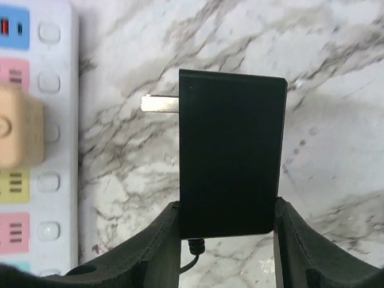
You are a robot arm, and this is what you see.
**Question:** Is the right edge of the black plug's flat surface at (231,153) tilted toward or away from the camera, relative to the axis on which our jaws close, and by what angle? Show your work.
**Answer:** Normal (right, down, forward): (-0.10, 0.23, -0.97)
Line between the fingertips: (0.98, -0.02, -0.18)
Result: 4° away from the camera

